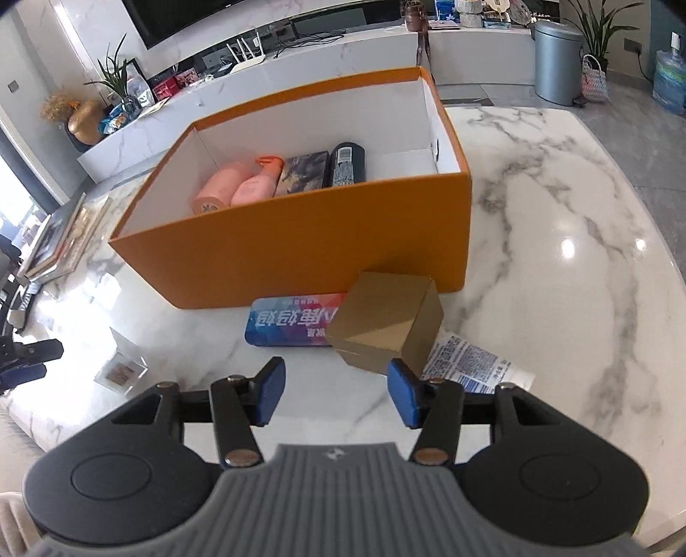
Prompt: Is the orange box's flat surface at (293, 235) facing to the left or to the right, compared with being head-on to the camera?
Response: To the left.

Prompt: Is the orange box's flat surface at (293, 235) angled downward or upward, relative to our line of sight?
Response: Downward.

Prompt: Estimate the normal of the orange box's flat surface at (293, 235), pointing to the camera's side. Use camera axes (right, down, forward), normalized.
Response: (-0.08, 0.82, -0.57)

